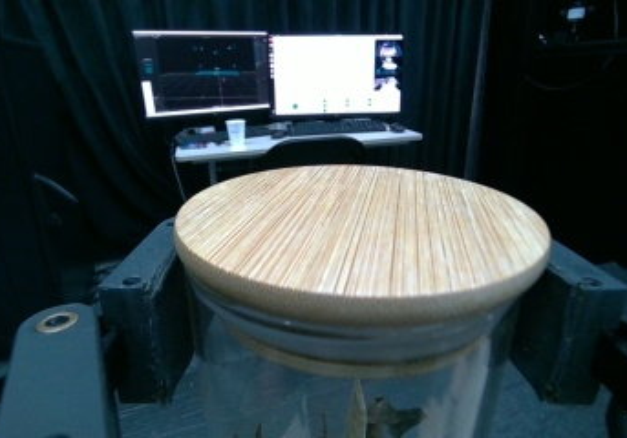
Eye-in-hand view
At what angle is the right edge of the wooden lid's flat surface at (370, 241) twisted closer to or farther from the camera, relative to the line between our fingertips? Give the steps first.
Normal (right, down, forward): (0.02, -0.91, -0.41)
Line between the fingertips: (1.00, 0.00, 0.02)
Result: 1° farther

